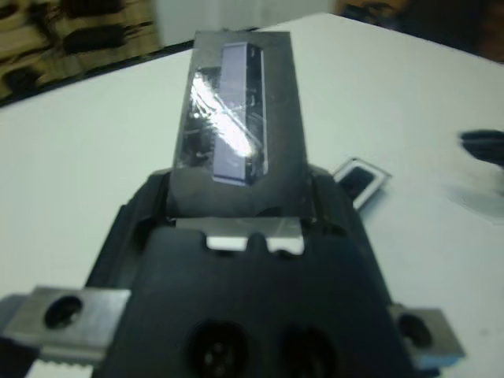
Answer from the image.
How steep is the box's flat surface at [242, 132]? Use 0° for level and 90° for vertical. 17 degrees
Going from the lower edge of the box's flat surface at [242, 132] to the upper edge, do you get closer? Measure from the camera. No
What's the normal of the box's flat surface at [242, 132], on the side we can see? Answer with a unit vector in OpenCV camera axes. x=0.03, y=-0.41, z=-0.91
